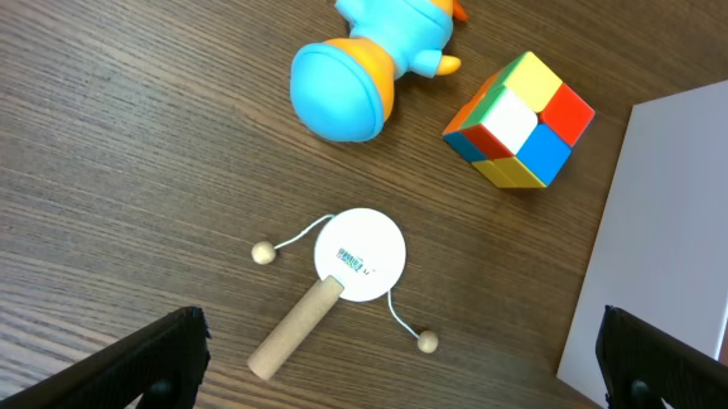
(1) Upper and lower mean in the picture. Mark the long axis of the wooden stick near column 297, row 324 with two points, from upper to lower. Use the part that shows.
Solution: column 336, row 280 and column 255, row 372
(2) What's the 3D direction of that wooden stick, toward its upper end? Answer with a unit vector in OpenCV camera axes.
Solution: x=0.66, y=-0.72, z=0.21
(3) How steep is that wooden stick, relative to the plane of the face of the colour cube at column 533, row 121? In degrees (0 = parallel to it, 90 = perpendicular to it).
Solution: 6°.
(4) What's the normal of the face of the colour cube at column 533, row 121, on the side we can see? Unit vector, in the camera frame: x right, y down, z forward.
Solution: x=0.17, y=0.02, z=-0.99
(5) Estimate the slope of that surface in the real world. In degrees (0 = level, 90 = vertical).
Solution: 1°.
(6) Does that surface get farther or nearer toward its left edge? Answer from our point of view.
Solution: Nearer.
